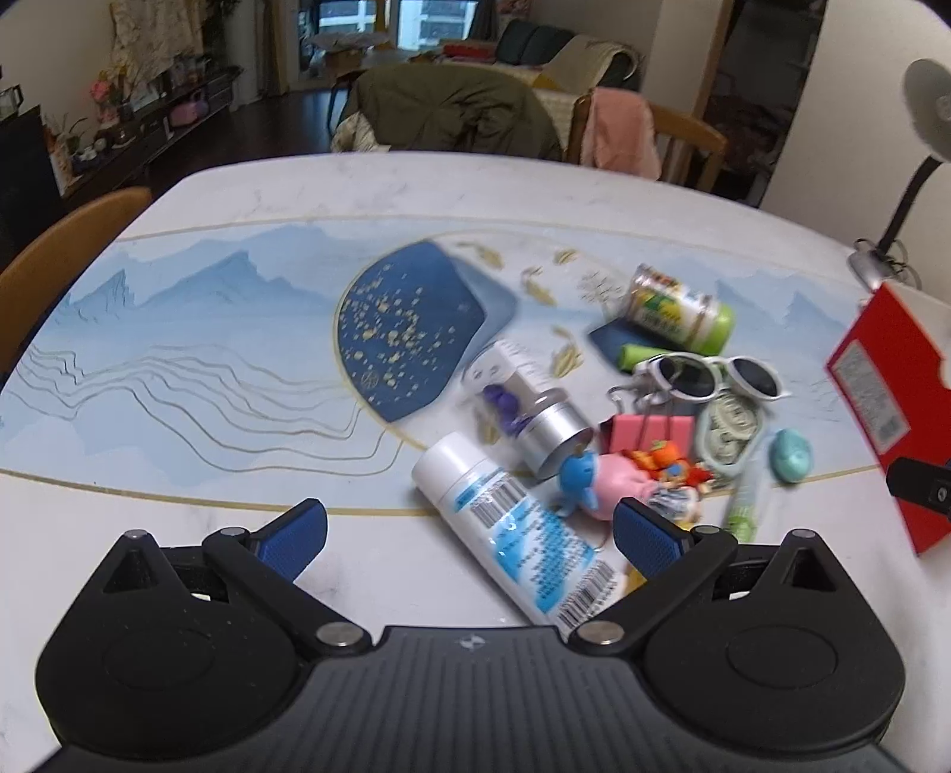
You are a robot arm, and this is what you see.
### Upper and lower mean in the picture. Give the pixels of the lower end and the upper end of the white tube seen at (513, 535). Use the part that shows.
(598, 619) and (429, 448)

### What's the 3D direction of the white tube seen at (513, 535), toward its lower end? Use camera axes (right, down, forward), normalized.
x=0.68, y=0.65, z=-0.33

